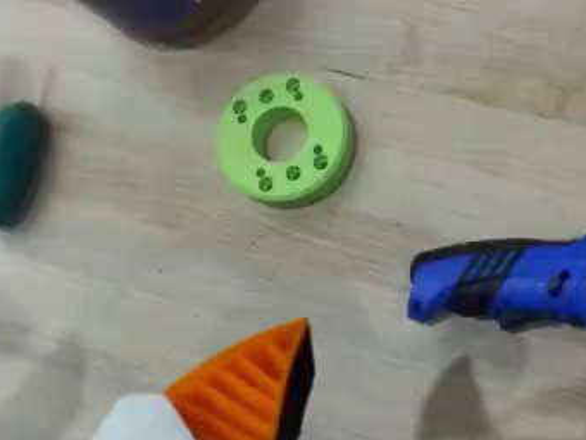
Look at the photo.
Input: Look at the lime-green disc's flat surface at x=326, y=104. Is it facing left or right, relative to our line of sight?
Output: left
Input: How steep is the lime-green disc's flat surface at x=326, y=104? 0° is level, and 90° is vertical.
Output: 0 degrees
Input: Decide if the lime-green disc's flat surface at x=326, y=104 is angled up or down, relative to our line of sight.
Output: up
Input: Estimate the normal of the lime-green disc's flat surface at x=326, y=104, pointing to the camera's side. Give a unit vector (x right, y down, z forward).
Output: (-0.35, -0.26, -0.90)
